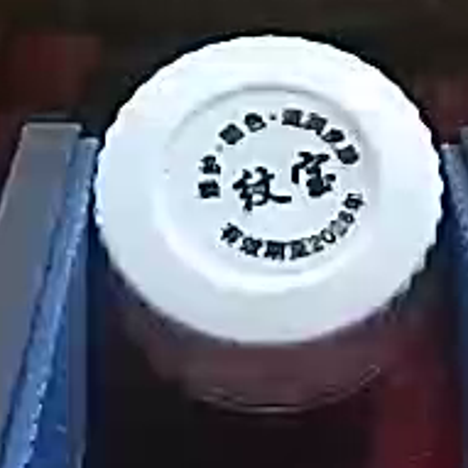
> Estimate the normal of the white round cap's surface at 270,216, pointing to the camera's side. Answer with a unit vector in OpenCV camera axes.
(-0.06, -0.42, -0.91)
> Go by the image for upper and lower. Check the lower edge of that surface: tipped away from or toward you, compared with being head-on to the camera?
Toward.
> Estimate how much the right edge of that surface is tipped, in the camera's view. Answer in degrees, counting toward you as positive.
2
